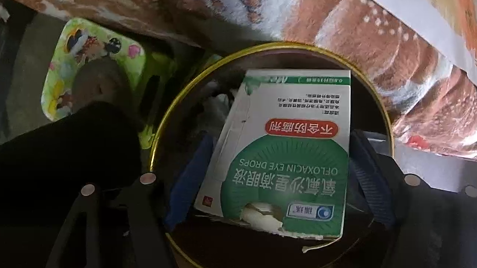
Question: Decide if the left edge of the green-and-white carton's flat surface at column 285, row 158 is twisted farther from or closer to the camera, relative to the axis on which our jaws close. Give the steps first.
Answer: Normal (right, down, forward): (-0.31, -0.44, -0.84)
Line between the fingertips: (0.99, 0.03, -0.17)
Result: farther

